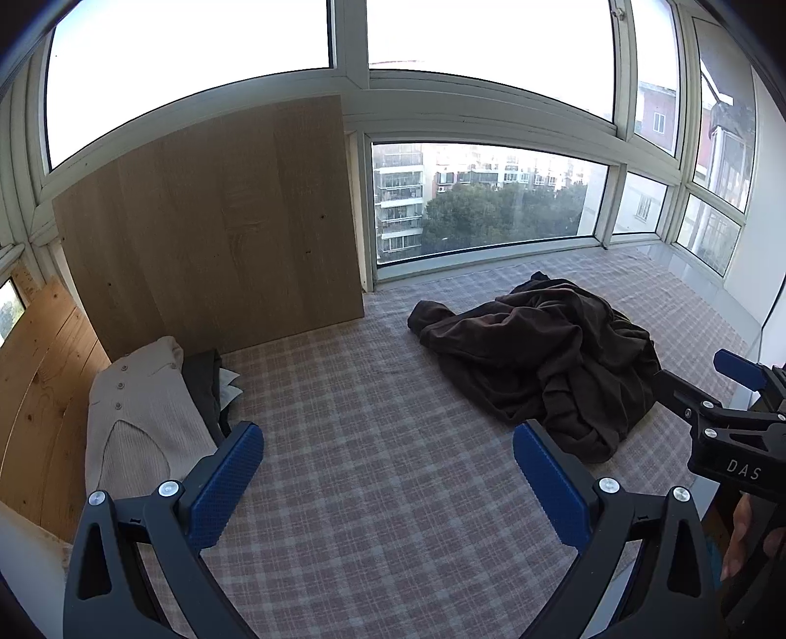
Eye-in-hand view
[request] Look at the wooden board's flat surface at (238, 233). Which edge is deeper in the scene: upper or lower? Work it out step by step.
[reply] Normal (right, down, forward): x=0.36, y=0.47, z=-0.81
Result: the lower edge
